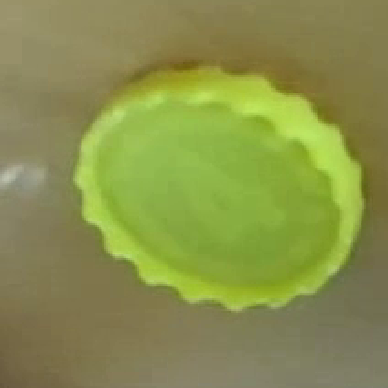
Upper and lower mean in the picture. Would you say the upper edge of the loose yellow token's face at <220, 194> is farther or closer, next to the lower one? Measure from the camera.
Closer
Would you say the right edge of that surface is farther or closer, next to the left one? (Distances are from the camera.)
Closer
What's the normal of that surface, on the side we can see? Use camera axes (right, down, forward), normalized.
(-0.34, 0.59, -0.73)
